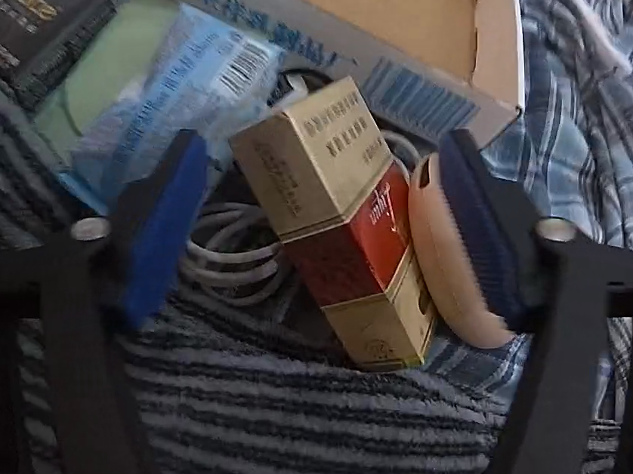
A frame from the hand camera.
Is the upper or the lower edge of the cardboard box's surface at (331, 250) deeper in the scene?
The lower edge
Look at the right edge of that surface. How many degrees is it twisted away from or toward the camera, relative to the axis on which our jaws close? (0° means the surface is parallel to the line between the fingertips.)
Toward the camera by 21°
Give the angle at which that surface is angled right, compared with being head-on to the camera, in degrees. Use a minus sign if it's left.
-23
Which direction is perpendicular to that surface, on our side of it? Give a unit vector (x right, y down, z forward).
x=-0.37, y=0.44, z=-0.82
